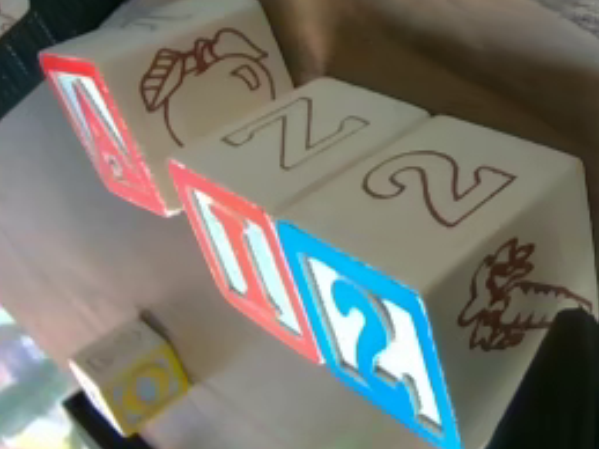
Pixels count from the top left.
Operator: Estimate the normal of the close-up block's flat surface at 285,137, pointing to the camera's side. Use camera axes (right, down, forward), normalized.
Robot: (-0.29, -0.77, -0.58)
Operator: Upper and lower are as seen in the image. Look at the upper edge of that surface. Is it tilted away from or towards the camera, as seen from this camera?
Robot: away from the camera
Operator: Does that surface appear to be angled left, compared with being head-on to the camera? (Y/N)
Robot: Y
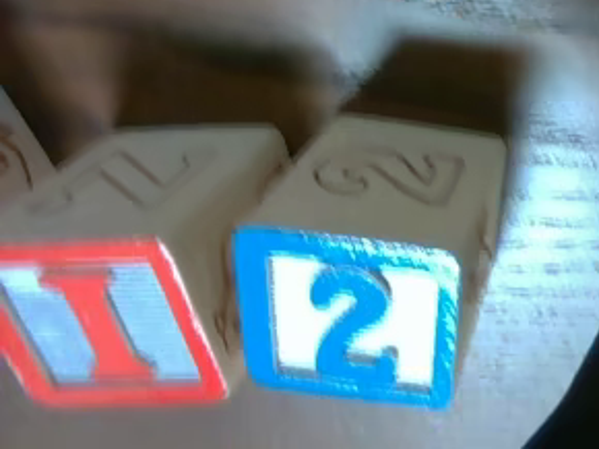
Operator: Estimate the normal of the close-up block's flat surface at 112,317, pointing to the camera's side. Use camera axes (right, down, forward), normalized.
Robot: (-0.38, 0.57, -0.73)
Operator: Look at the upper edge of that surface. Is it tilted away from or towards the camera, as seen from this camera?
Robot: towards the camera
